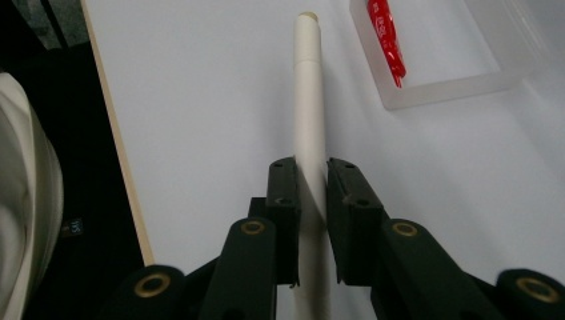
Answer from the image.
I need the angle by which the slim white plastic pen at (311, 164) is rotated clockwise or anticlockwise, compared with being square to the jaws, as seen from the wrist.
Anticlockwise by 1 deg.
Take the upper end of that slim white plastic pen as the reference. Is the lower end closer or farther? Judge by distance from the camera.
Closer.
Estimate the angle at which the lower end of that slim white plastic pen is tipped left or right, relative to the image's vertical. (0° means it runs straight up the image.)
Right by 2 deg.
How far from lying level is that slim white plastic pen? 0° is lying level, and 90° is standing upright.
4 deg.
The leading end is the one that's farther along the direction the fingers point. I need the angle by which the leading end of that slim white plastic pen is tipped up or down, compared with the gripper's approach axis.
Up by 57 deg.
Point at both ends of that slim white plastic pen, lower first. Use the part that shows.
(317, 319) and (305, 13)
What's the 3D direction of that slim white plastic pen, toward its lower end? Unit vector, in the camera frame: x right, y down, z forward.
[0.01, 0.97, -0.26]
